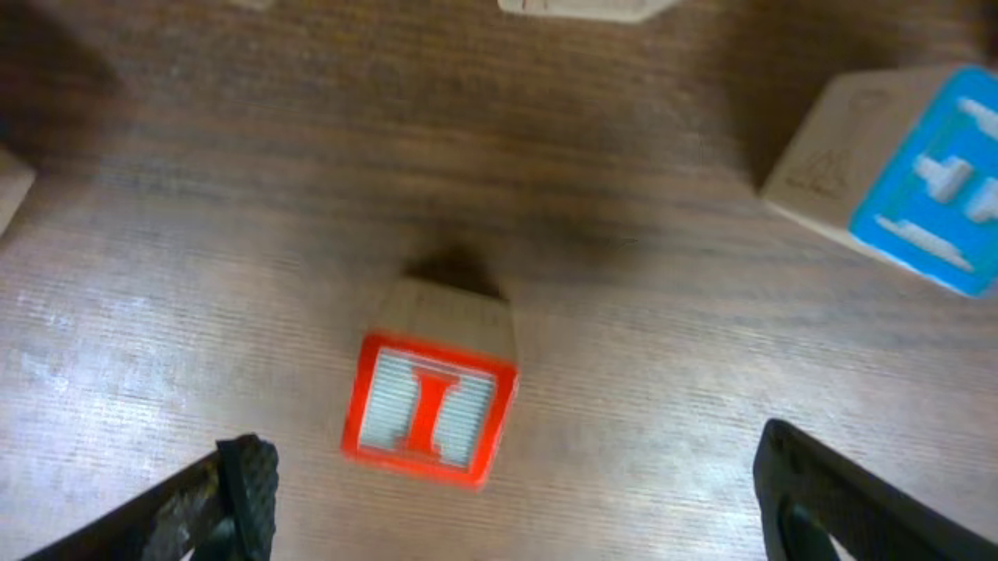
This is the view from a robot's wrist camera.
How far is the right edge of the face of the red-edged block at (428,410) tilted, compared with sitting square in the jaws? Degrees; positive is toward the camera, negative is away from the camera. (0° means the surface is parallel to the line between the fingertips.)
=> -1
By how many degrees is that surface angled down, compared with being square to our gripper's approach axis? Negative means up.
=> -8
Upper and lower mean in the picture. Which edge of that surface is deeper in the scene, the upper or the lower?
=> The lower edge
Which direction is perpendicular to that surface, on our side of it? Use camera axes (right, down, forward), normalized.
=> x=0.01, y=0.32, z=-0.95
